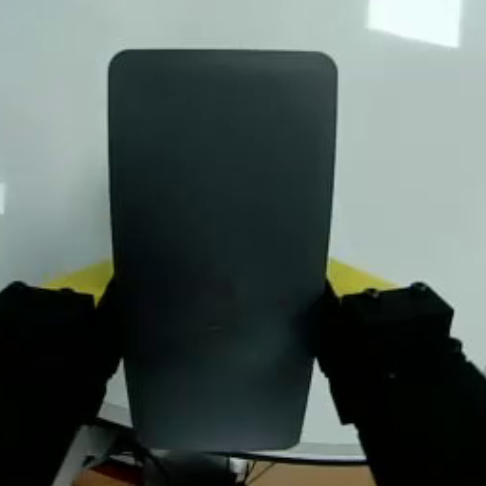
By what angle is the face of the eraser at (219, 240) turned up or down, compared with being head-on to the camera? 20 degrees down.
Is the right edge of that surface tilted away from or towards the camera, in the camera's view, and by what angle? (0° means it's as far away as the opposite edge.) 2 degrees away.
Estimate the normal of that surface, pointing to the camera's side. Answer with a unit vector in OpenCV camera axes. x=0.09, y=0.35, z=-0.93
